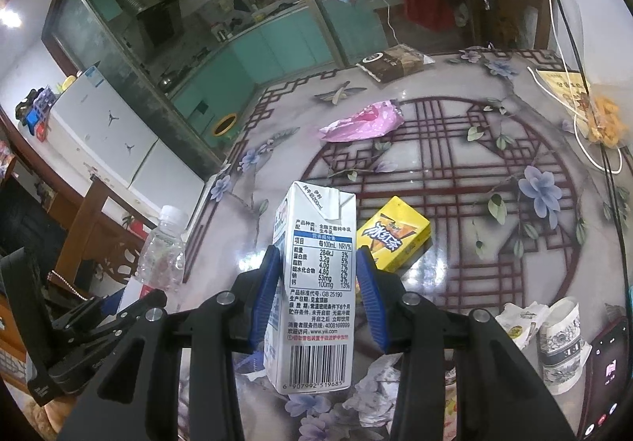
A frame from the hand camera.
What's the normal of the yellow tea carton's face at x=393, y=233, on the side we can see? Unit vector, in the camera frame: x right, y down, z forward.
x=-0.42, y=-0.47, z=-0.78
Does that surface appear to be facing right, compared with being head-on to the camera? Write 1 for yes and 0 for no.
0
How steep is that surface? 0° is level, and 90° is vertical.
1 deg
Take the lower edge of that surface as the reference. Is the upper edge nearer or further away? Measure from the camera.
further away
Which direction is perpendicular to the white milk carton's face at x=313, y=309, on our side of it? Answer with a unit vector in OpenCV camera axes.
x=0.31, y=-0.28, z=-0.91
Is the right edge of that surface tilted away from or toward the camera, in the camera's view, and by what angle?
18 deg away
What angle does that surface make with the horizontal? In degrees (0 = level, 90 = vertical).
44 deg
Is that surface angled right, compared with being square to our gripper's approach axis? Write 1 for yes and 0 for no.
1
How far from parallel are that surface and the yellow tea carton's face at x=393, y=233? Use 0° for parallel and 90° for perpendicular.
45 deg
